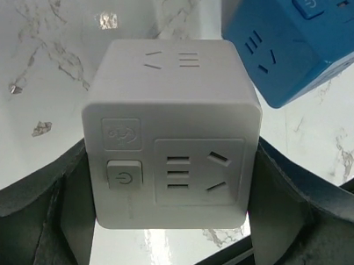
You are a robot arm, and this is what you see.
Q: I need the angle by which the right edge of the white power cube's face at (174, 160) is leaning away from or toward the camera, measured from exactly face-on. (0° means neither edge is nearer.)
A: away from the camera by 3 deg
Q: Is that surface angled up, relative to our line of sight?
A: no
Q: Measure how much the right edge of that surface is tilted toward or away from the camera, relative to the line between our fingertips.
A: away from the camera by 3 deg
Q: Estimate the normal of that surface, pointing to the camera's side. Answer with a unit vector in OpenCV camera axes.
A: x=0.04, y=0.52, z=-0.86
